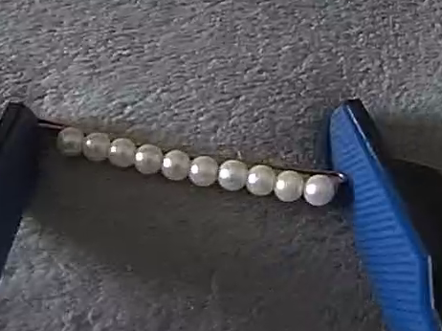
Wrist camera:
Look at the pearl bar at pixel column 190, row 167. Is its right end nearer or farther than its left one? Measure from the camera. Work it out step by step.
Ends: right column 341, row 193; left column 41, row 133
Axis, left to right (right, down, forward): (0.98, 0.19, -0.10)
Result: nearer
